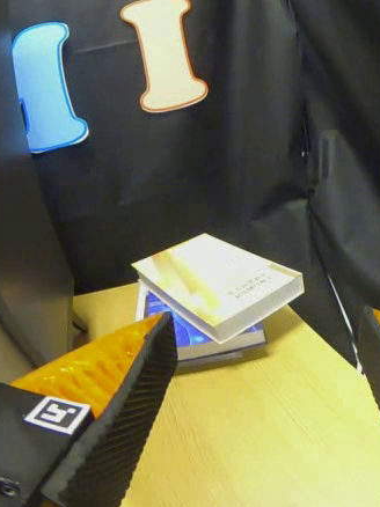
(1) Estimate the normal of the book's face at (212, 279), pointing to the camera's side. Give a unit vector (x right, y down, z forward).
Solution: (-0.29, -0.81, -0.51)
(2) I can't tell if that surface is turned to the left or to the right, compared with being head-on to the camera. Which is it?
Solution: Left
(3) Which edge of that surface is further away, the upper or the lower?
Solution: Upper
